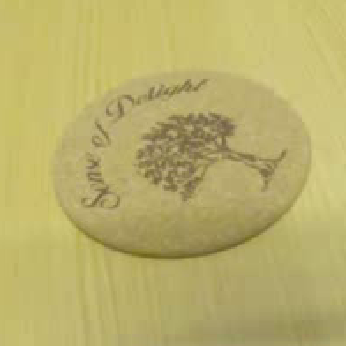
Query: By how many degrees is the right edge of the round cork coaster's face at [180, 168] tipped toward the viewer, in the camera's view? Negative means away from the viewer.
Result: 6
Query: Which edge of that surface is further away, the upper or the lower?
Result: the upper edge
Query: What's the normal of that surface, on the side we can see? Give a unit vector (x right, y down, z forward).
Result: (-0.10, -0.59, -0.80)
